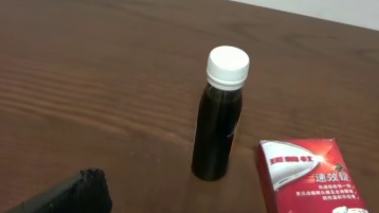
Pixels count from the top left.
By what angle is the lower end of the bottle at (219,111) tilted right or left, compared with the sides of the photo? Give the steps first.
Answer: Ends: lower (207,180); upper (230,46)
Result: 10° left
